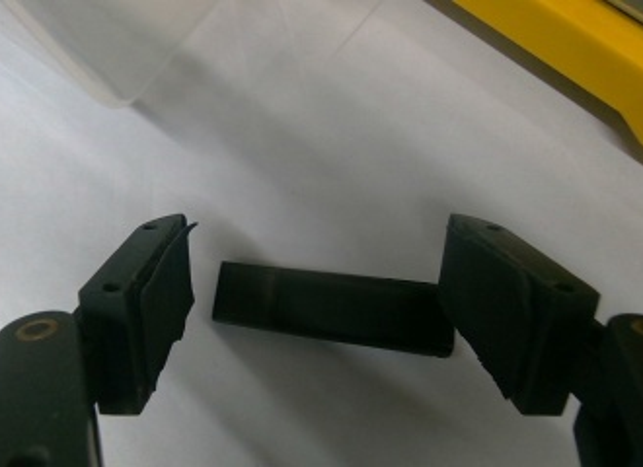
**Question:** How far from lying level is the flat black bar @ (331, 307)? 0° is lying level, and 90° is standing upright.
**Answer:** 3°

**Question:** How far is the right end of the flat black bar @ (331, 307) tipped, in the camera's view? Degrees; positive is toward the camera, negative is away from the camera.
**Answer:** -3

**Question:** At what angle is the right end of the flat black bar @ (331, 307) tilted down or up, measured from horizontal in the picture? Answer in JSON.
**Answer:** {"direction": "down", "degrees": 6}

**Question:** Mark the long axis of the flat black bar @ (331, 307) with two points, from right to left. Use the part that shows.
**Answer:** (455, 321) and (215, 294)

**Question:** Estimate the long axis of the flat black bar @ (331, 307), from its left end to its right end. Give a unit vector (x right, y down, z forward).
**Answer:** x=1.00, y=0.10, z=0.01

